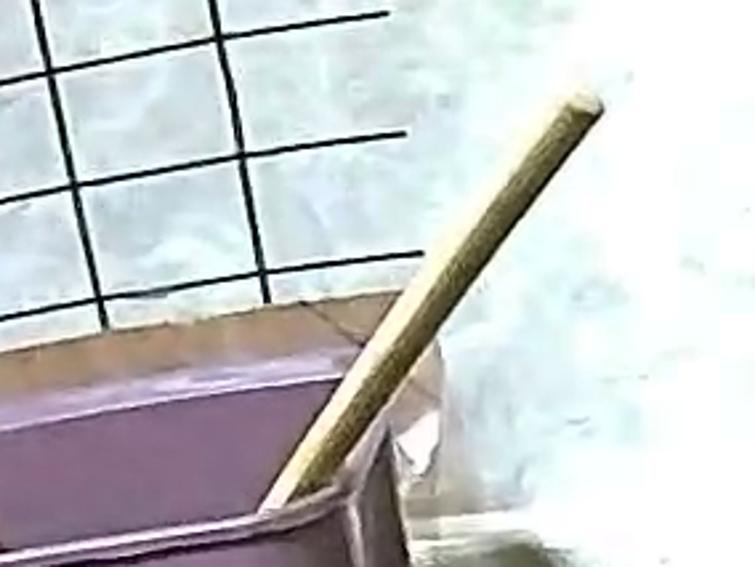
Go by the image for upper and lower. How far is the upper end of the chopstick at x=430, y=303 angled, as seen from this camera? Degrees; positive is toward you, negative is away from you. 40
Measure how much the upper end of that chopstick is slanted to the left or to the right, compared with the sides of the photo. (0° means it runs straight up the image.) 36° right
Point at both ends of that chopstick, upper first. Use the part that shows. x=590, y=95 and x=277, y=519
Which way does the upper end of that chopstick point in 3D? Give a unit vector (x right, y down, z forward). x=0.41, y=-0.65, z=-0.64
